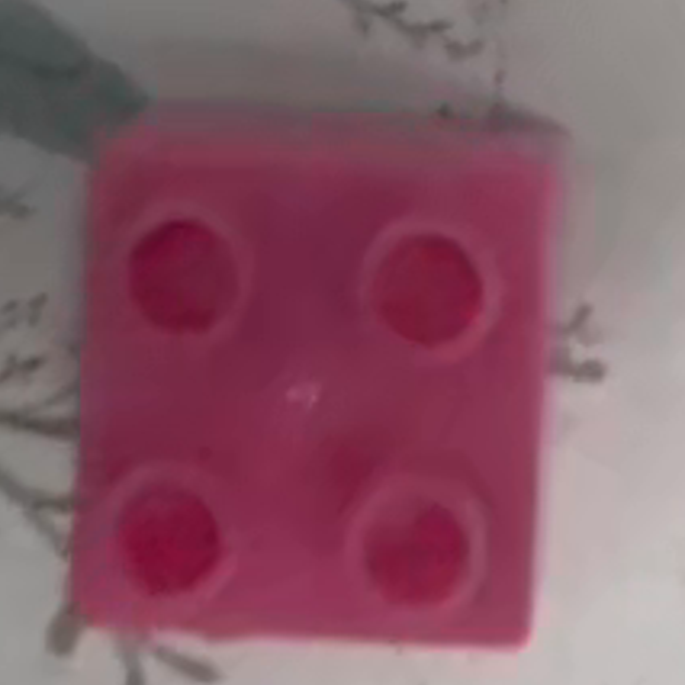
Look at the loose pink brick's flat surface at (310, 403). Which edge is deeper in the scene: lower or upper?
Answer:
the lower edge
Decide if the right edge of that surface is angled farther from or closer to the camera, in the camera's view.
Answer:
closer to the camera
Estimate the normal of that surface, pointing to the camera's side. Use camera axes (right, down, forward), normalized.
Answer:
x=-0.13, y=0.28, z=-0.95
